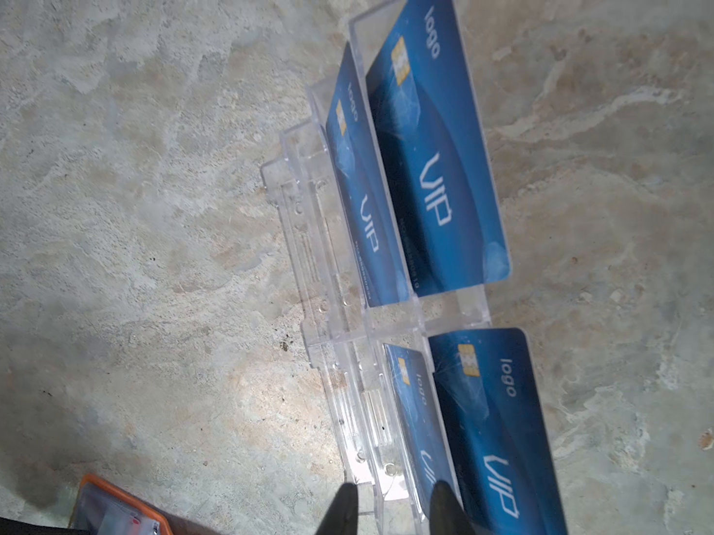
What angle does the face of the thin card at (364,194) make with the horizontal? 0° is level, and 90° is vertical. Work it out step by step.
Normal (right, down, forward): [-0.93, 0.22, -0.31]
Up: [-0.26, -0.03, -0.97]
Result: 58°
